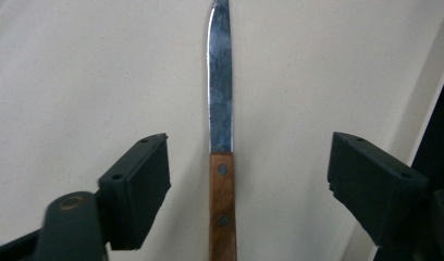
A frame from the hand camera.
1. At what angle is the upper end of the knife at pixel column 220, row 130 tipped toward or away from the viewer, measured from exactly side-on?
12° away.
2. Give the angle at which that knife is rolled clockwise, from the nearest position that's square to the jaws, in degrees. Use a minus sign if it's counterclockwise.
-1
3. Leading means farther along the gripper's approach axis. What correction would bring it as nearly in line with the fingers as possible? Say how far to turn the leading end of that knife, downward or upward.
Turn it 63° down.
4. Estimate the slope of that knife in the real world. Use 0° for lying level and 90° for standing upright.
1°.
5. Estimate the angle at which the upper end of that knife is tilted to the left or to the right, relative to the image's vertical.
0°.
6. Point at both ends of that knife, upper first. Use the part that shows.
column 219, row 0 and column 221, row 260
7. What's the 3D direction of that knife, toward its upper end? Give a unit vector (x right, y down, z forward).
(-0.01, -0.99, 0.16)
